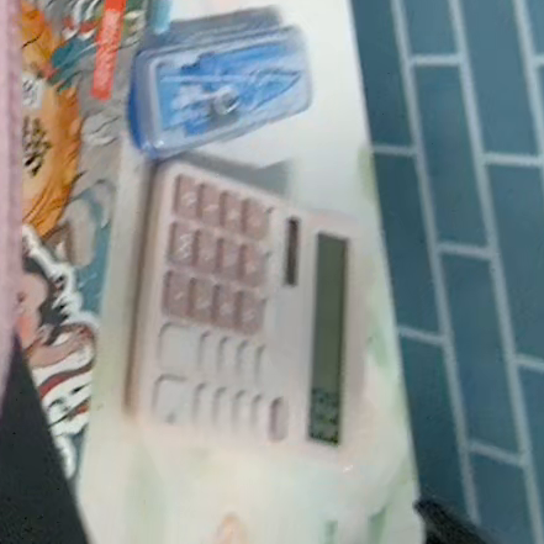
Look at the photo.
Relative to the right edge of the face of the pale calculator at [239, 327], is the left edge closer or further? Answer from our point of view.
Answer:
Closer
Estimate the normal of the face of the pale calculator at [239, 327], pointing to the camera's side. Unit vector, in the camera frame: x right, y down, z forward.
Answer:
[0.76, 0.10, -0.65]
